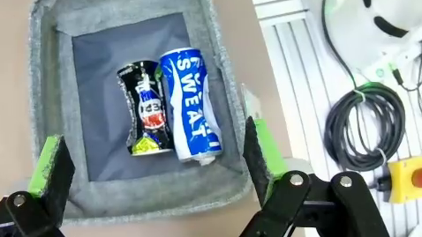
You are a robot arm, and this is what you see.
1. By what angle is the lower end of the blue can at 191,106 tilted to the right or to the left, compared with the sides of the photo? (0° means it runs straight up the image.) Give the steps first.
Ends: lower 199,165; upper 183,48
Result: Right by 8°
